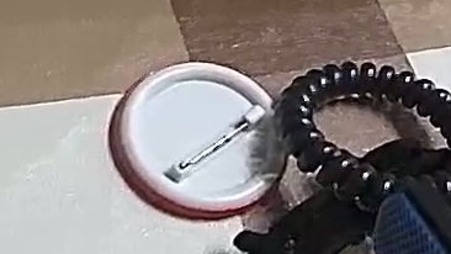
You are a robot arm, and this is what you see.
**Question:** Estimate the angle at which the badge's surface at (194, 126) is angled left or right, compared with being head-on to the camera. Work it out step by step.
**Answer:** Normal (right, down, forward): [0.21, -0.52, -0.83]
Result: 12° right

